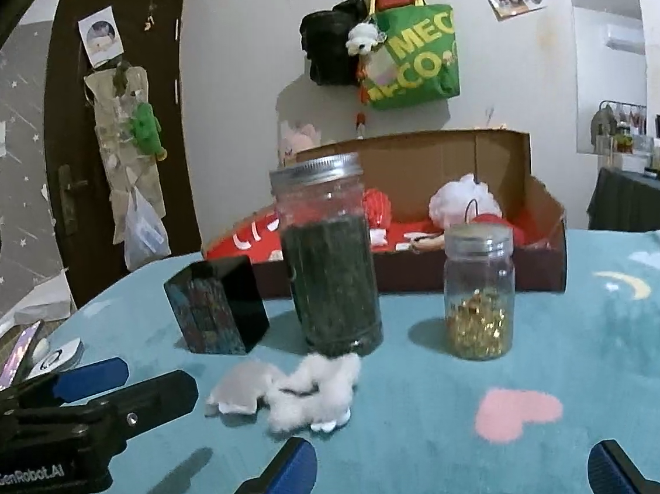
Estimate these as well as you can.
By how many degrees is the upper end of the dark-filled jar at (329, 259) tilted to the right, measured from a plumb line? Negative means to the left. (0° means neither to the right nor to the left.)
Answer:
-2
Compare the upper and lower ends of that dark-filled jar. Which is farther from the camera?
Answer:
Lower.
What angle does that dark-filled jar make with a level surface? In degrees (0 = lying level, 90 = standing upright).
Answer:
88°.
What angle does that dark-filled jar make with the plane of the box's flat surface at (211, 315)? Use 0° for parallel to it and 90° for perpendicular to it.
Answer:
2°.
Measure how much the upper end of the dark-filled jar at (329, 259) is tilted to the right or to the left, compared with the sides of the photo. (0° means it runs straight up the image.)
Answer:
12° left.
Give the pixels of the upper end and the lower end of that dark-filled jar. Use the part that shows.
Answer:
(311, 160) and (354, 357)
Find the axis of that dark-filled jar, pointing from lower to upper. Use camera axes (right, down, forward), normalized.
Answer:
(-0.21, -0.95, -0.24)
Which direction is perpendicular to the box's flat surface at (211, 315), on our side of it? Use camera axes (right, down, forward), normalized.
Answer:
(-0.36, 0.34, -0.87)
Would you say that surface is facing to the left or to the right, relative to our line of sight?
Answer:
Left.
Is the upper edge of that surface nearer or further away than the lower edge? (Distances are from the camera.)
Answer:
Nearer.
